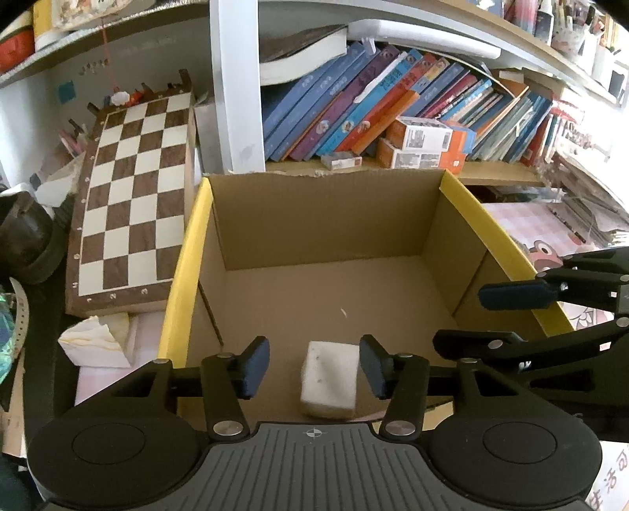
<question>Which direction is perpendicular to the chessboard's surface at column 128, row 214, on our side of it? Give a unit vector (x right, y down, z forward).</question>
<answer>x=0.13, y=-0.32, z=-0.94</answer>
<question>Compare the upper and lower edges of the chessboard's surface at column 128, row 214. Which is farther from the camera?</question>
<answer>The upper edge</answer>
